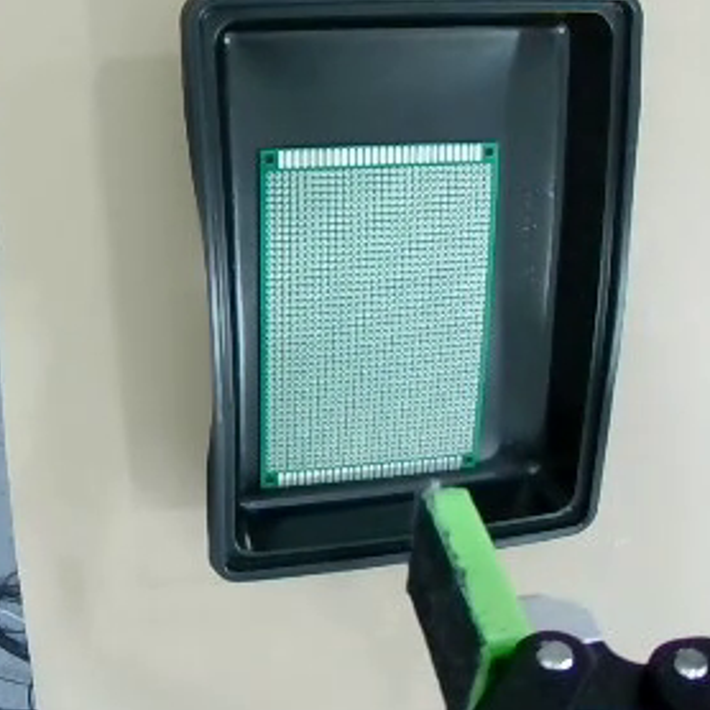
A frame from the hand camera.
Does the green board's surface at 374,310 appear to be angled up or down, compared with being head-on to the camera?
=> down
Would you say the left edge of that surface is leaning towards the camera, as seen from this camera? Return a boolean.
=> true
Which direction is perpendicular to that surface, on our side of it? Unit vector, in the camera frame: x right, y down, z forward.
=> (0.30, 0.36, -0.88)
